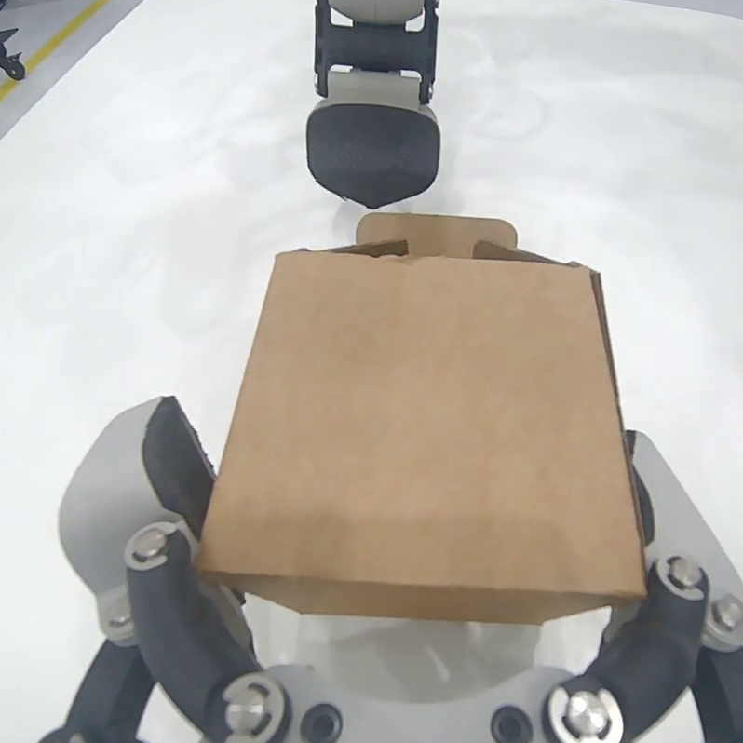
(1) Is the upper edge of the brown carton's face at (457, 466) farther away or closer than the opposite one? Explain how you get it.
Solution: Normal (right, down, forward): x=-0.09, y=-0.48, z=-0.87
Result: farther away
